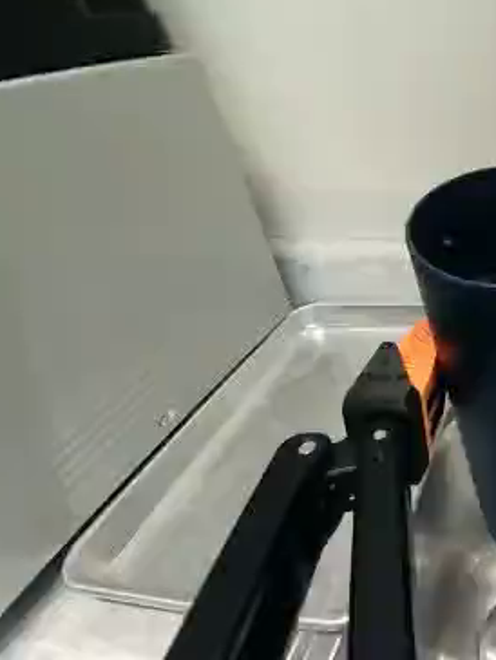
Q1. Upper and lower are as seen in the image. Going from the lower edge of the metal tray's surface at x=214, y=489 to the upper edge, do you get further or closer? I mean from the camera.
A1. further

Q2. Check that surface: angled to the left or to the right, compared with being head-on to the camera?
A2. to the left

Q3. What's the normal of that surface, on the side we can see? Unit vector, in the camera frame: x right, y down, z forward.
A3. [-0.28, -0.80, -0.53]

